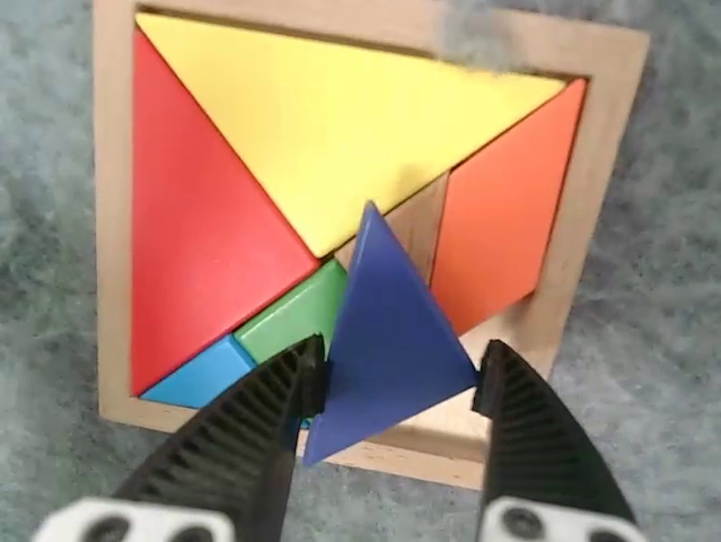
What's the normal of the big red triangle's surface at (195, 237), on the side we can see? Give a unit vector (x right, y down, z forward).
(-0.14, 0.29, -0.95)

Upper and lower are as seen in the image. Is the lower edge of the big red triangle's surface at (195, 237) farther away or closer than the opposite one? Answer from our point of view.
farther away

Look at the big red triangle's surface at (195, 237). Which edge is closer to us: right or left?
the right edge

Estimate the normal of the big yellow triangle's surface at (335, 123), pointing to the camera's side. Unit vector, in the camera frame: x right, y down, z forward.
(-0.12, 0.27, -0.96)

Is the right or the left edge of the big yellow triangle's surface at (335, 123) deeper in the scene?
the left edge

